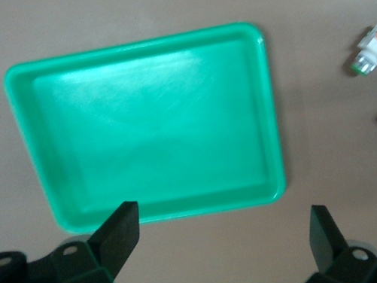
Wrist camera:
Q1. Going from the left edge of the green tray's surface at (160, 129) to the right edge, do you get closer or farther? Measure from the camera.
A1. Closer.

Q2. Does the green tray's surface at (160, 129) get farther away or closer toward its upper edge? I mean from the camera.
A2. Closer.

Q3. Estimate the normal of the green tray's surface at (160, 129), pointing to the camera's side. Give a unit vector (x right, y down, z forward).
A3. (-0.16, 0.34, -0.93)

